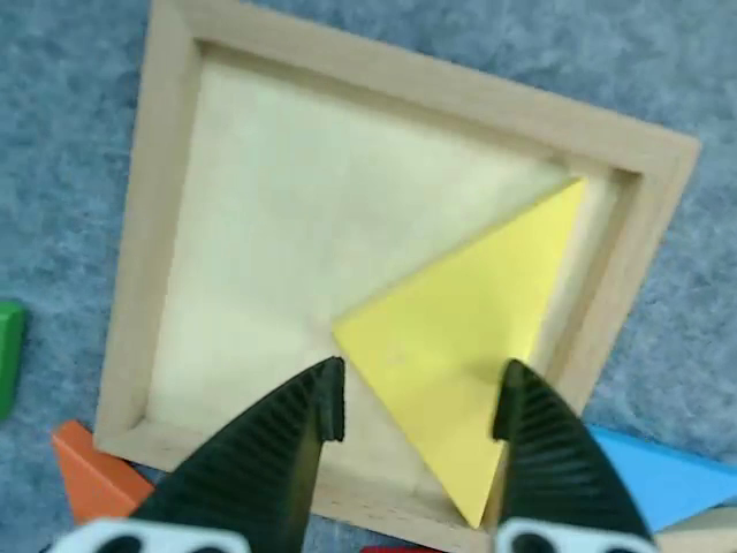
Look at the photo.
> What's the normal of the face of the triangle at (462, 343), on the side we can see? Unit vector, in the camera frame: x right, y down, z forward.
[-0.14, 0.25, -0.96]
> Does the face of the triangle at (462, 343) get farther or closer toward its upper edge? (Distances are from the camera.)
Closer
